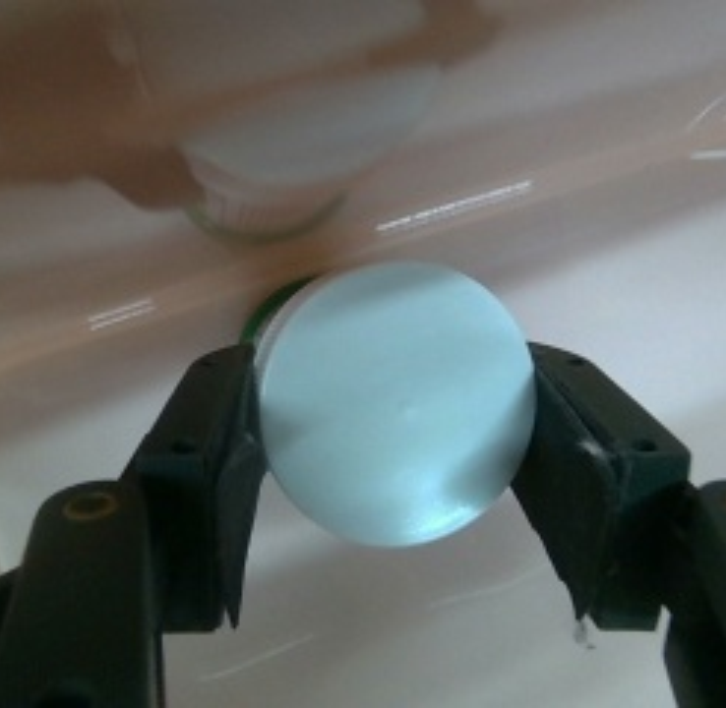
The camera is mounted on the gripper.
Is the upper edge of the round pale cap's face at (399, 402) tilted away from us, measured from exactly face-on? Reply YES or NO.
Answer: NO
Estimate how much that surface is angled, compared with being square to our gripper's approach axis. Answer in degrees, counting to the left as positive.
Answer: -5
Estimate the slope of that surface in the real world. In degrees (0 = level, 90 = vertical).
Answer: 3 degrees
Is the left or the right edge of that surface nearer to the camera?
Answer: the left edge
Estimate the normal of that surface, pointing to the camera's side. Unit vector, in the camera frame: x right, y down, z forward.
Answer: [0.14, 0.09, -0.99]
